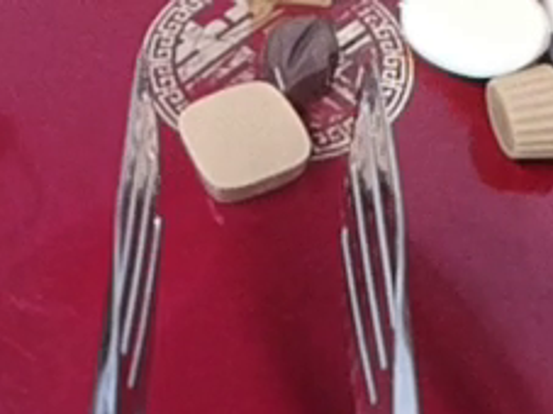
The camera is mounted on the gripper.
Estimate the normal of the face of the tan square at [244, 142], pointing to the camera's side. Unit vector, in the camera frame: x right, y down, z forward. [-0.03, -0.47, -0.88]
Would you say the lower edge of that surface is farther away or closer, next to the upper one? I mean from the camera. Closer
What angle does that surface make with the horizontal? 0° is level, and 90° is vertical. 3°
